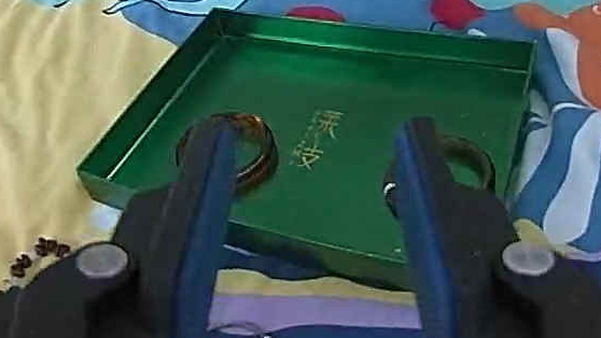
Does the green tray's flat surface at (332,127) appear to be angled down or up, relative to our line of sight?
Up.
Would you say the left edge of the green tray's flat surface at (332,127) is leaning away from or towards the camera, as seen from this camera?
Away.
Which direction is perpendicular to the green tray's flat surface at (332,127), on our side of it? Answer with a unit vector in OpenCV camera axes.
(-0.18, -0.65, -0.74)
